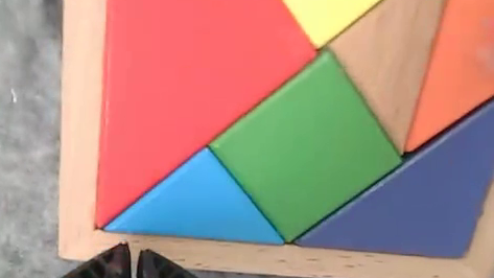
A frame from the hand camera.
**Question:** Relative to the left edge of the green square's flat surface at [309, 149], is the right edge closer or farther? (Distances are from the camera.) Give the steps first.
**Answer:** Normal (right, down, forward): [0.21, 0.21, -0.95]
Result: Farther

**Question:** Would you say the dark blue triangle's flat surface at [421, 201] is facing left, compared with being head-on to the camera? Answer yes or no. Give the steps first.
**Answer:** Normal (right, down, forward): [0.23, 0.22, -0.95]
Result: No

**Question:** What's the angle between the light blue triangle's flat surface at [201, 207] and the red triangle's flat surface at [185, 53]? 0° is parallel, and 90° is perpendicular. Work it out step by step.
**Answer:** Normal (right, down, forward): [0.20, 0.23, -0.95]
Other normal: [0.19, 0.21, -0.96]
Result: 2°

